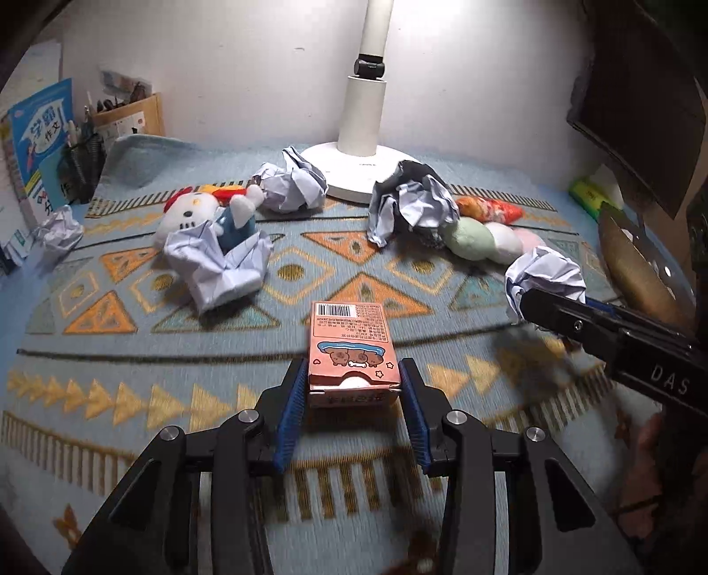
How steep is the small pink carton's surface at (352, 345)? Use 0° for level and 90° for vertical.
4°

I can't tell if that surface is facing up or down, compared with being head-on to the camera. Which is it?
up

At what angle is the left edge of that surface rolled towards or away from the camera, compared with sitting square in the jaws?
towards the camera by 7°

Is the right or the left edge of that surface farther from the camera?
the right edge

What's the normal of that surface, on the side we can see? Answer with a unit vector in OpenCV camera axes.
[0.15, -0.71, -0.69]

